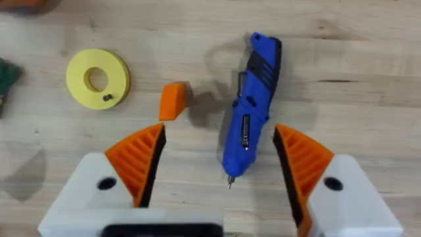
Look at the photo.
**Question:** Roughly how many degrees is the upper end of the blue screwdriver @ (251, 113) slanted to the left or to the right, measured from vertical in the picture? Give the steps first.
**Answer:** Ends: upper (270, 35); lower (231, 189)
Result: Right by 14°.

